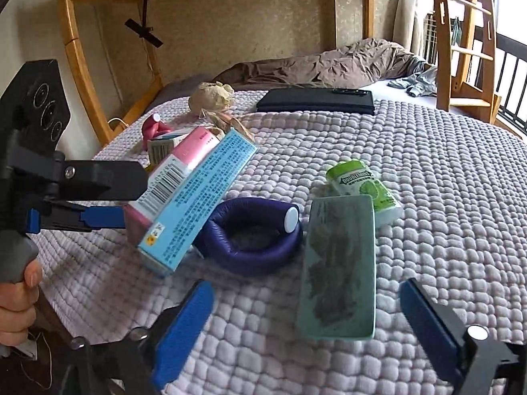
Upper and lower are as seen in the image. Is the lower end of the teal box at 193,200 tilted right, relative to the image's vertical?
no
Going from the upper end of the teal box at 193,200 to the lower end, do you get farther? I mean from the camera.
no
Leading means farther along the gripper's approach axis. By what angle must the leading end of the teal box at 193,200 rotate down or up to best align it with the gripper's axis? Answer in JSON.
{"turn": "down", "degrees": 41}
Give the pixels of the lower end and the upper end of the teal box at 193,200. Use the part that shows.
151,269 and 243,135
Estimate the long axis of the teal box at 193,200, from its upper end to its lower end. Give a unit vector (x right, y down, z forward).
[-0.41, 0.74, -0.53]
